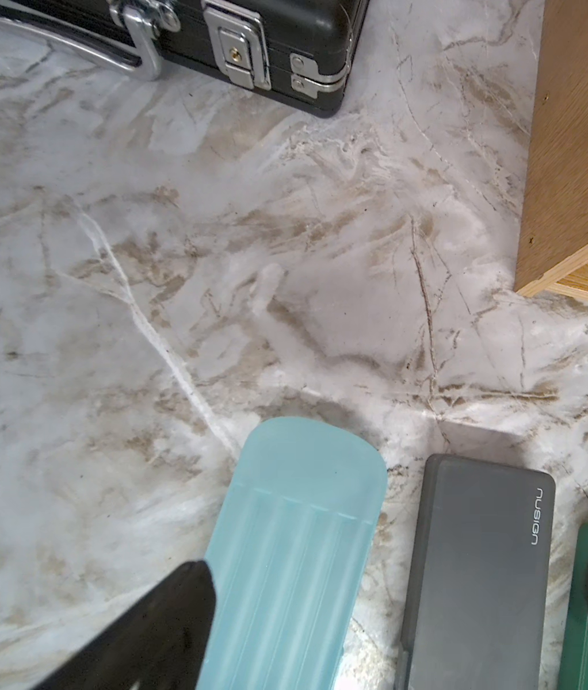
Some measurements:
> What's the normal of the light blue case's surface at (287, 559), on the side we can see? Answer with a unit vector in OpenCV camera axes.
[-0.09, -0.09, -0.99]
